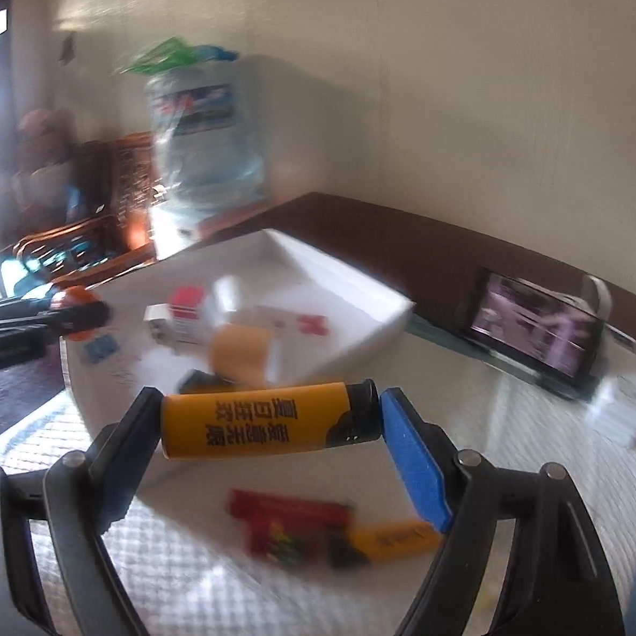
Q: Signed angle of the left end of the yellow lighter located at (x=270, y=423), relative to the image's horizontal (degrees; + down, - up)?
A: 4
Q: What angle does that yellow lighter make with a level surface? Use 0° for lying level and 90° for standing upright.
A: 4 degrees.
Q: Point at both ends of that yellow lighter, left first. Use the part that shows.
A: (x=160, y=426) and (x=380, y=410)
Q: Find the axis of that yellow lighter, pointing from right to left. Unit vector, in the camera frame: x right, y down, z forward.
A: [-0.97, 0.05, -0.24]
